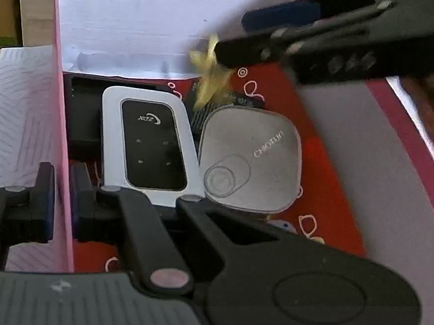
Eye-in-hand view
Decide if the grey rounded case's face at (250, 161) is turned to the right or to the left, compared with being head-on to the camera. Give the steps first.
Normal (right, down, forward): x=0.24, y=-0.40, z=-0.88
Result: Right
